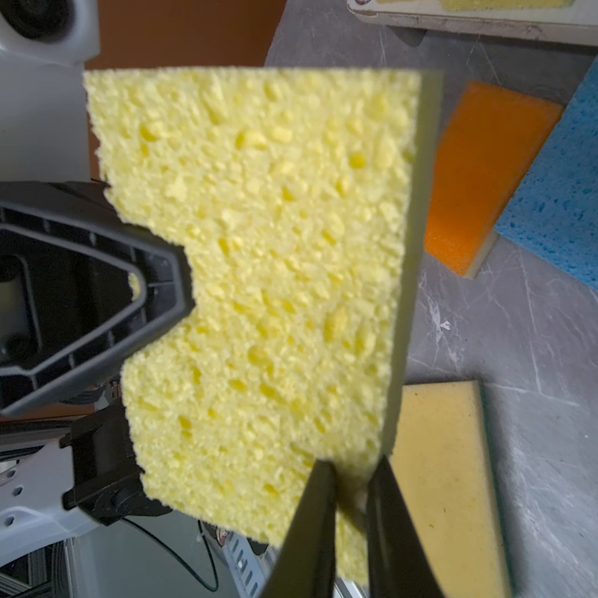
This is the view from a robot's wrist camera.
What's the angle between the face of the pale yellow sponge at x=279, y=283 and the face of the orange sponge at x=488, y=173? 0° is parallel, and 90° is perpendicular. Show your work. Normal (right, down, forward): (-0.47, 0.35, -0.81)
Other normal: (-0.75, -0.08, -0.66)
Result: 31°
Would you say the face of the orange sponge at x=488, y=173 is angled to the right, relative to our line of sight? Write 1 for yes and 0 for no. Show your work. Normal (right, down, forward): (-0.75, -0.08, -0.66)
Result: 0
